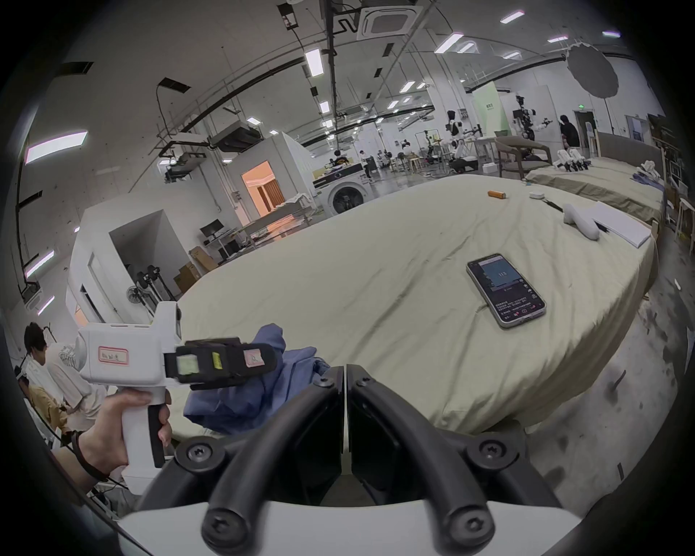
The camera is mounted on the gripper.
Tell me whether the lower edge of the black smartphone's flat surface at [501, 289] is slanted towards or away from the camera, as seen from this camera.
Towards the camera.
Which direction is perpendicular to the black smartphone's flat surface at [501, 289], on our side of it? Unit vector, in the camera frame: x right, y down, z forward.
x=-0.39, y=-0.80, z=-0.45
